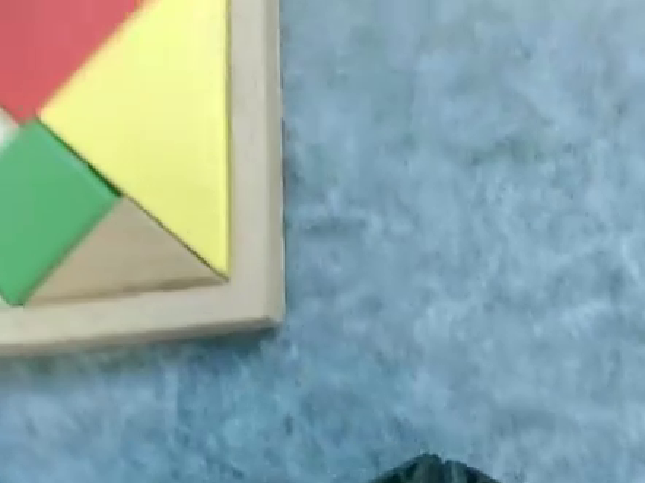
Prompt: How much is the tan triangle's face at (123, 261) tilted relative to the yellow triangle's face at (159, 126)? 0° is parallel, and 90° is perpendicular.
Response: 1°.

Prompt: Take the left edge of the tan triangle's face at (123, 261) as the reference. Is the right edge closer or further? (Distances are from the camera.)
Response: Closer.

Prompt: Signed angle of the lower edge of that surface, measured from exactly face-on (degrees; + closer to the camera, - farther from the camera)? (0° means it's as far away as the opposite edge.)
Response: 21

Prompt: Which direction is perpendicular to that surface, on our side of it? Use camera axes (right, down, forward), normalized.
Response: [-0.31, -0.35, -0.89]

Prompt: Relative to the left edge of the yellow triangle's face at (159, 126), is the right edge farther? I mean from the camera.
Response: No.

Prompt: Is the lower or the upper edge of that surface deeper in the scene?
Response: Upper.

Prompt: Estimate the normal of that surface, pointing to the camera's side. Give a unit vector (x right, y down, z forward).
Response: [-0.30, -0.37, -0.88]

